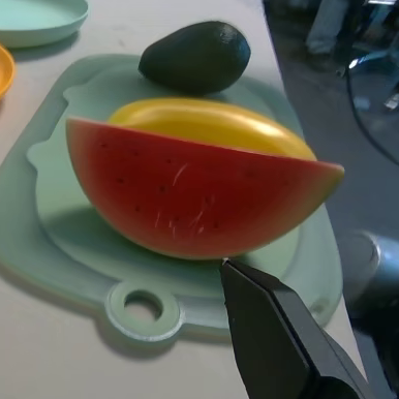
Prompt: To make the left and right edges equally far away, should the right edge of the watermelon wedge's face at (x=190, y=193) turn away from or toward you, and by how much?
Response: turn it 1° away from me

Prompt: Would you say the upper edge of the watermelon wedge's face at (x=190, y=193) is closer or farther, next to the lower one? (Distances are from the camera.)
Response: closer

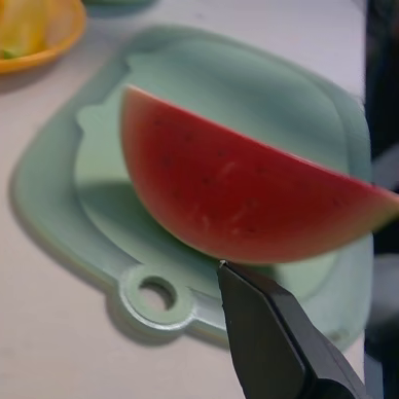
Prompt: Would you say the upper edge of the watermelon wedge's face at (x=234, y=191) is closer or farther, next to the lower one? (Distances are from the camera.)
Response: closer

